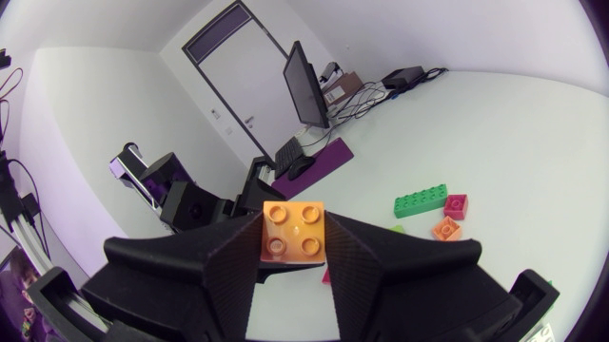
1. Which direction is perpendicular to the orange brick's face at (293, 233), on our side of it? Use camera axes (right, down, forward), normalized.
x=0.05, y=-0.23, z=-0.97
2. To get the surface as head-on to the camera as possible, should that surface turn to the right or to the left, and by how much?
0°
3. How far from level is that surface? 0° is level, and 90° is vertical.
63°
